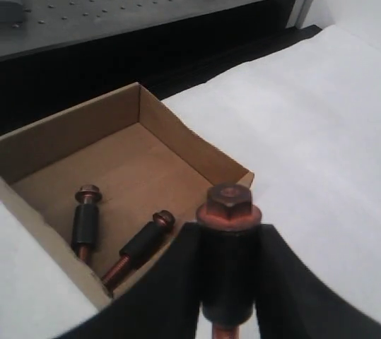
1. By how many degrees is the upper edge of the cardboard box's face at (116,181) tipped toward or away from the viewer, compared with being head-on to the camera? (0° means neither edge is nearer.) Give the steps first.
Normal (right, down, forward): (0.19, -0.62, -0.76)
Result: 36° away from the viewer
